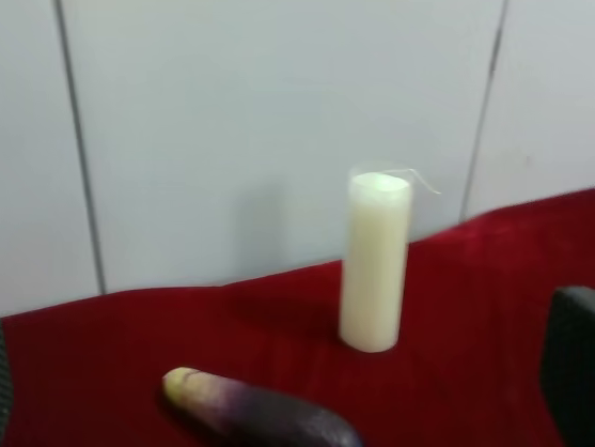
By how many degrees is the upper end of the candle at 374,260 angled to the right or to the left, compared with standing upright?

2° left.

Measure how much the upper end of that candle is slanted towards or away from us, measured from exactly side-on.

35° towards.

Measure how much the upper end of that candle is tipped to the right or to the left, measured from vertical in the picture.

6° right.

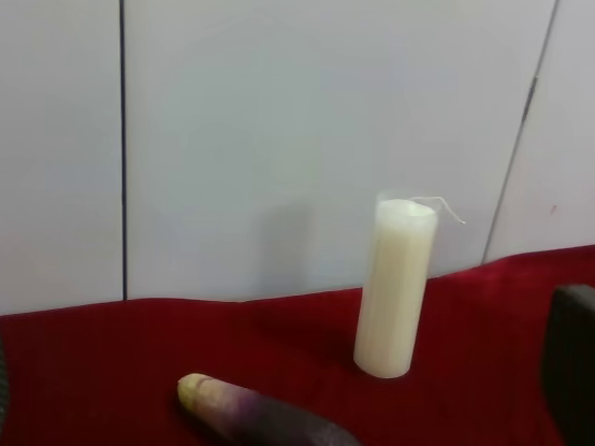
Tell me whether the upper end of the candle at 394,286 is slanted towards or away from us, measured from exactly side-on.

Towards.

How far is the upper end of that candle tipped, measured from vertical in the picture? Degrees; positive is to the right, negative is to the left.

11

